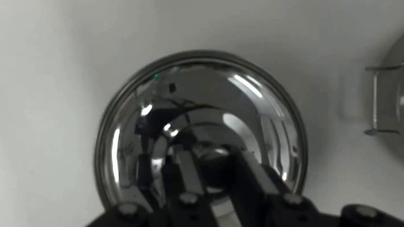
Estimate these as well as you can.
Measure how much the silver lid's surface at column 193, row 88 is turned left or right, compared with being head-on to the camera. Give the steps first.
Normal (right, down, forward): x=0.10, y=-0.08, z=-0.99
Result: Right by 5 degrees.
